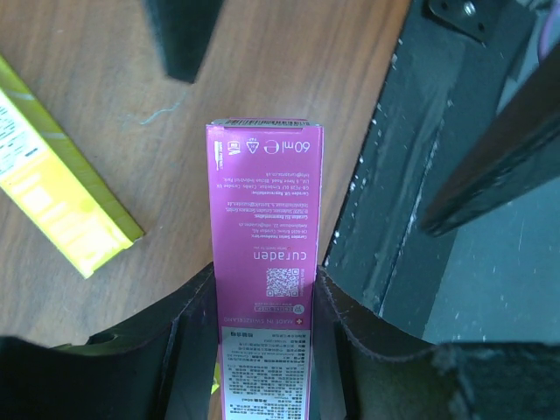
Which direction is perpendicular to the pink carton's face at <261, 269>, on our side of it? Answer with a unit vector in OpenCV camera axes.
x=-0.01, y=0.32, z=-0.95
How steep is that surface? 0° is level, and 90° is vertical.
21°
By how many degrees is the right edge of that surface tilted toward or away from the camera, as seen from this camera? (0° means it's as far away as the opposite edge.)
4° toward
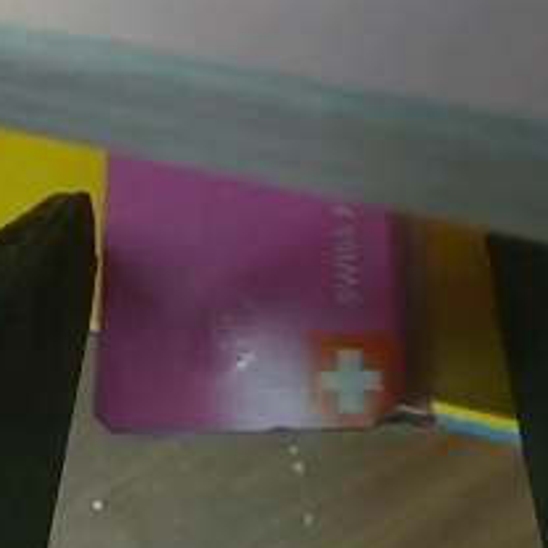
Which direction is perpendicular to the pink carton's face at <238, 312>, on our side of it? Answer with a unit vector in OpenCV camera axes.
x=-0.18, y=-0.13, z=-0.98
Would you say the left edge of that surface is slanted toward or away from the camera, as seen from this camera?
Away
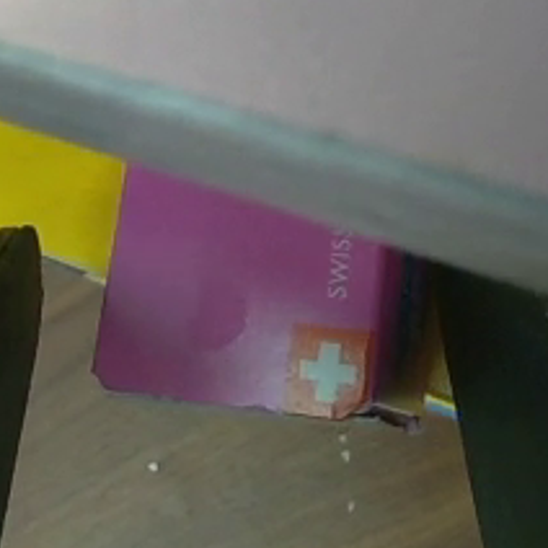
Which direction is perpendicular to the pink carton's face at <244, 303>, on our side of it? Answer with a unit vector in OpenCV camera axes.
x=-0.27, y=-0.12, z=-0.95
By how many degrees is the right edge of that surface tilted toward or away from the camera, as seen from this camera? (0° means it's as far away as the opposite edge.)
18° toward
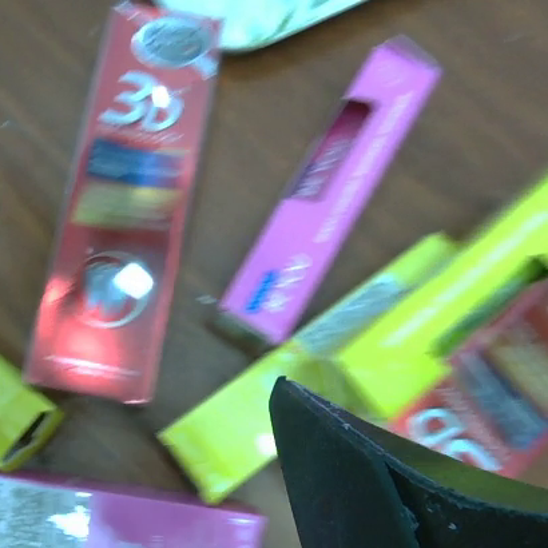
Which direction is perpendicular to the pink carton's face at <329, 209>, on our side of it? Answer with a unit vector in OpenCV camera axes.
x=0.19, y=-0.30, z=-0.94
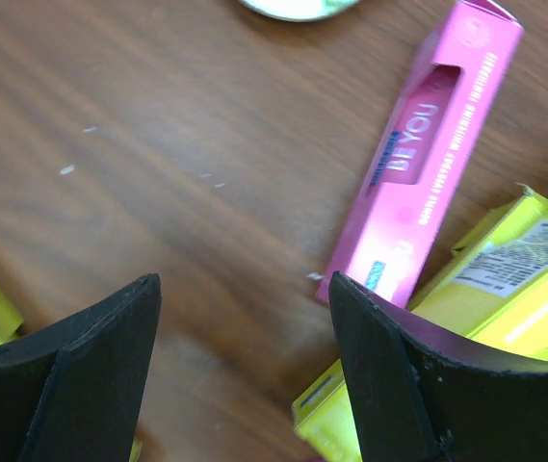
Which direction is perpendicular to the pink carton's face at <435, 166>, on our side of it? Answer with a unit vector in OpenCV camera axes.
x=0.04, y=-0.07, z=-1.00
